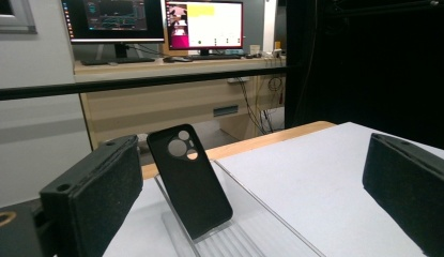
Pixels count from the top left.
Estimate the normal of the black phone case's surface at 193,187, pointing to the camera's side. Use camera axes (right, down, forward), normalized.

x=0.34, y=-0.45, z=-0.83

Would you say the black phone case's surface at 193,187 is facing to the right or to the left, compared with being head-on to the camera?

Right.

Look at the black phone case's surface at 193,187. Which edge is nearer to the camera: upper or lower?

Lower.

